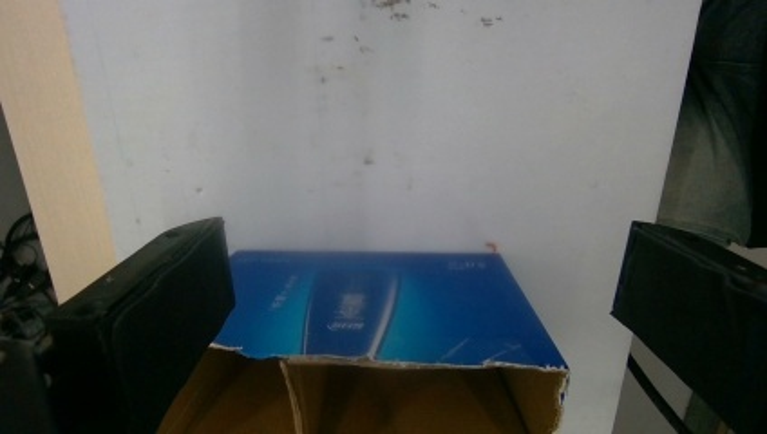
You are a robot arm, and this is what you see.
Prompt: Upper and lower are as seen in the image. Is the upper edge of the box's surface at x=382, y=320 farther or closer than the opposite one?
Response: Farther.

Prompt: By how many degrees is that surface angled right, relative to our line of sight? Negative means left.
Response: 1

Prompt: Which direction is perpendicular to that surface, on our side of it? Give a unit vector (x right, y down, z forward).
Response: [0.01, -0.96, -0.27]

